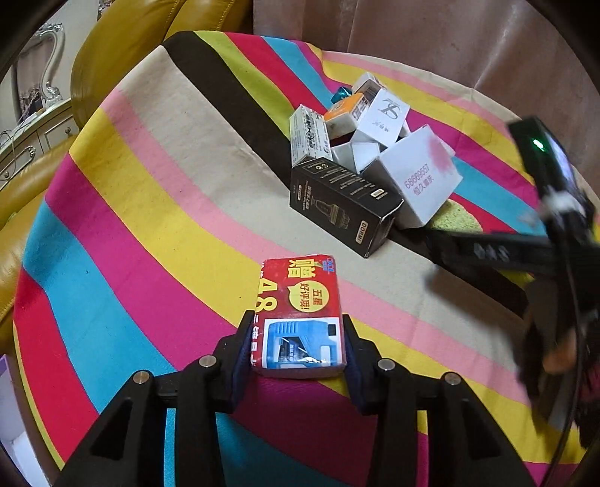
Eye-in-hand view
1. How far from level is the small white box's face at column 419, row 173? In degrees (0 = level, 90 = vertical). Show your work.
Normal (right, down, forward): [0.29, -0.09, -0.95]
Up: [0.08, -0.68, -0.73]
Result: 39°
